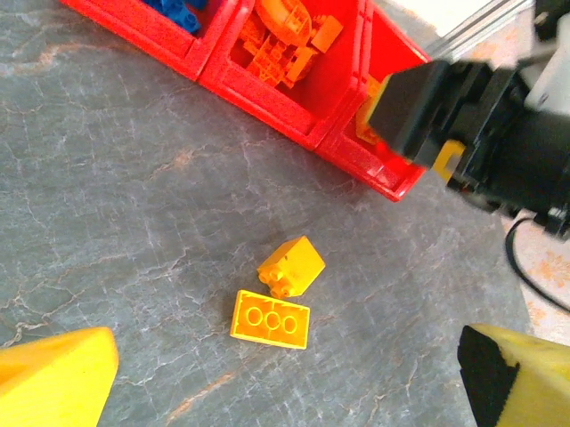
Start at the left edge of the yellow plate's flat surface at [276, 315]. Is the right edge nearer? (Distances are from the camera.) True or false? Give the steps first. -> Normal (right, down, forward): [0.53, -0.32, -0.78]
Result: false
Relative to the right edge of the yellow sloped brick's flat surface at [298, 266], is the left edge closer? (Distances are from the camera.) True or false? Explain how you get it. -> Normal (right, down, forward): [0.56, -0.29, -0.78]
Result: true
